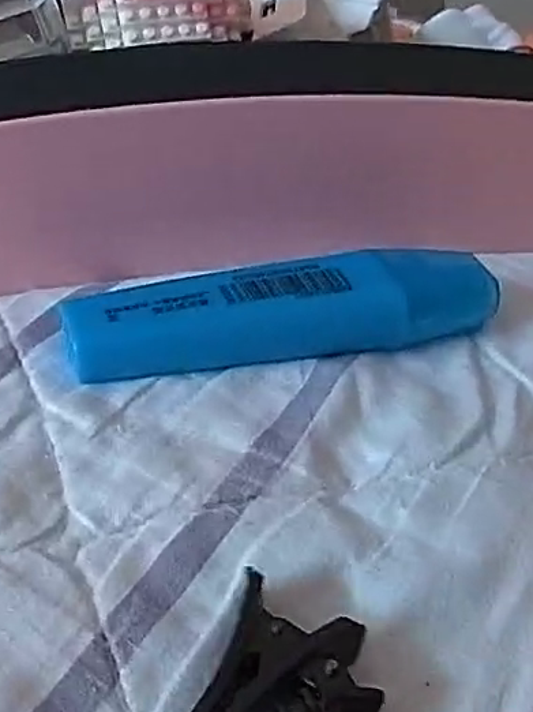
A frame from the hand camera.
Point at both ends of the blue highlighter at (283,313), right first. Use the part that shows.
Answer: (501,286) and (63,350)
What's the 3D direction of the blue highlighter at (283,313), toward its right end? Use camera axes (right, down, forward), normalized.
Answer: [0.95, -0.16, 0.28]
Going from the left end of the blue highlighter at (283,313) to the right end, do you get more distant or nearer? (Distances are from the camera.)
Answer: More distant.
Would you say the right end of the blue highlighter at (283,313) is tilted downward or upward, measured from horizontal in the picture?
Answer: Up.
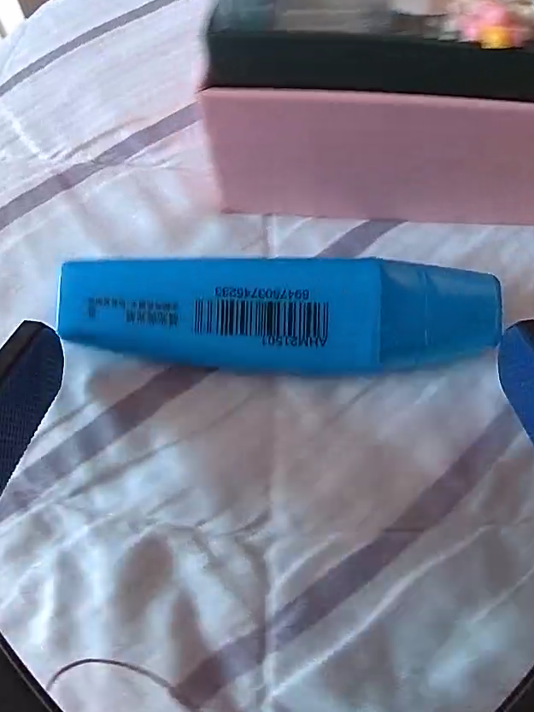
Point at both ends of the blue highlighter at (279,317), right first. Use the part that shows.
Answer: (501,316) and (58,299)
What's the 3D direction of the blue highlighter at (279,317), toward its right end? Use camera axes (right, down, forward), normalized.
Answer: [0.99, 0.05, -0.10]
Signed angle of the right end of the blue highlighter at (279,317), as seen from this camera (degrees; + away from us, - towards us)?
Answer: -6
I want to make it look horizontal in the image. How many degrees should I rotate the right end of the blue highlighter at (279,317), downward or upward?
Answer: Turn it up by 2°.
